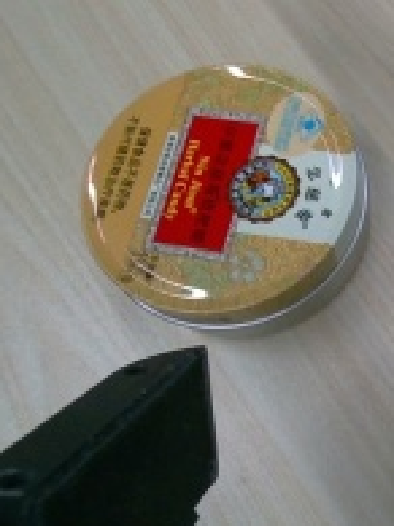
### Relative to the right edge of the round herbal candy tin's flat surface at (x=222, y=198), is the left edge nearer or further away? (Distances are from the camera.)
further away

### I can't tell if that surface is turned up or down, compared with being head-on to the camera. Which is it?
up

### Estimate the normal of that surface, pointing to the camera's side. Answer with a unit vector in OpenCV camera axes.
(-0.38, -0.36, -0.85)

